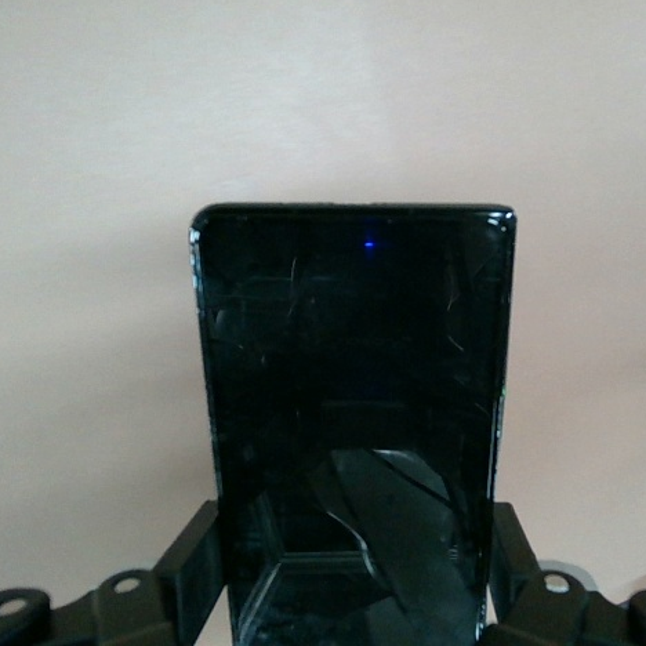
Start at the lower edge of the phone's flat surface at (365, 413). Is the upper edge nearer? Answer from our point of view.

yes

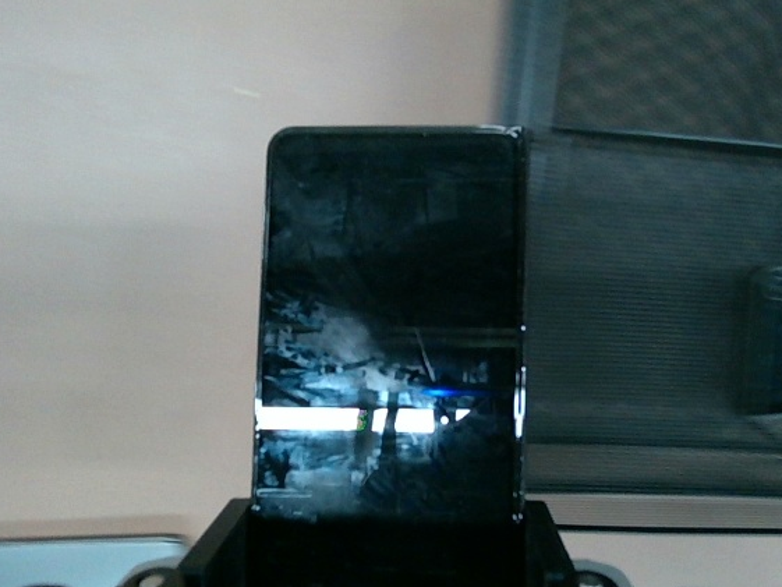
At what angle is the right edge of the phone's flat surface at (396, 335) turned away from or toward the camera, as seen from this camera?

6° toward the camera

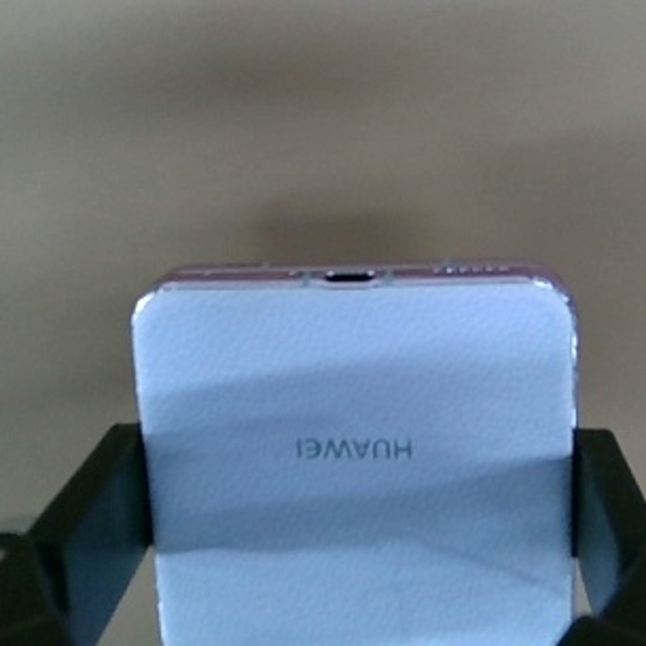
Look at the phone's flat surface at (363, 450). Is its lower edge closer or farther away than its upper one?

farther away

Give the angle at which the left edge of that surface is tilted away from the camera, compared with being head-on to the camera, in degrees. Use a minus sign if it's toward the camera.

6

